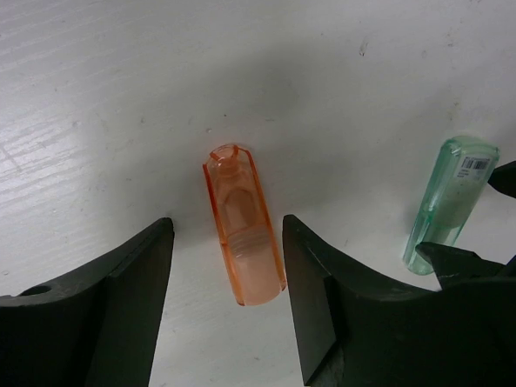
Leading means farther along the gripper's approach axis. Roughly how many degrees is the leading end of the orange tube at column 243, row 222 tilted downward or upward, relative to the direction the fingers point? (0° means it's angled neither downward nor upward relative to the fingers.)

66° upward

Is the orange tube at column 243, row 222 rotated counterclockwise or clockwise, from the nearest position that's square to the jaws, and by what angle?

12° counterclockwise

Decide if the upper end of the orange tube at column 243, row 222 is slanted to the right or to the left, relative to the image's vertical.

To the left

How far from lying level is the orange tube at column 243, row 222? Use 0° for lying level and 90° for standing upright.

4°

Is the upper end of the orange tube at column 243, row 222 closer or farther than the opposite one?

Closer

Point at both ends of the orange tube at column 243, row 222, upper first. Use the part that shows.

column 225, row 145 and column 263, row 303

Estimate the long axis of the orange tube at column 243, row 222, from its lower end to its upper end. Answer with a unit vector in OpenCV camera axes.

[-0.18, -0.86, -0.47]

